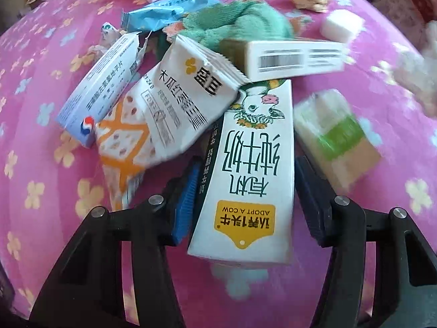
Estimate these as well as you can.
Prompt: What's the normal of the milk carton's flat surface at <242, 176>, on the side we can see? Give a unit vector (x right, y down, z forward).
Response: [-0.12, -0.41, -0.90]

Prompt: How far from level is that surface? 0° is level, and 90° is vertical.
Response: 7 deg

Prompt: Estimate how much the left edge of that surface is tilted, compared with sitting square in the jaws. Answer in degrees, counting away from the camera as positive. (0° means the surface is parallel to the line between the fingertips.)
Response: 1

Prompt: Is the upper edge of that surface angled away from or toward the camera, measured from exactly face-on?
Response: away from the camera

